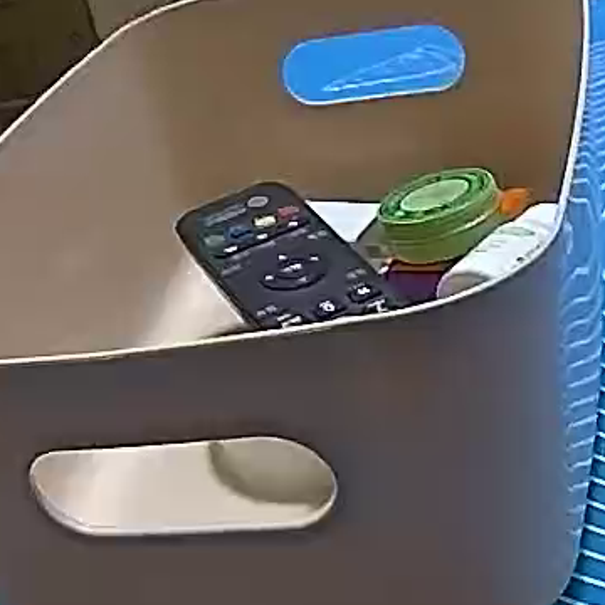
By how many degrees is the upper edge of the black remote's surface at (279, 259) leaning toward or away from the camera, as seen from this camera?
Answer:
57° away from the camera.
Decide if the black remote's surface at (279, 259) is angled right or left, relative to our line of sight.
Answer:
Left.
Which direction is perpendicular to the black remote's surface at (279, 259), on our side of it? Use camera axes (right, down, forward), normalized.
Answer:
(-0.20, -0.80, -0.57)
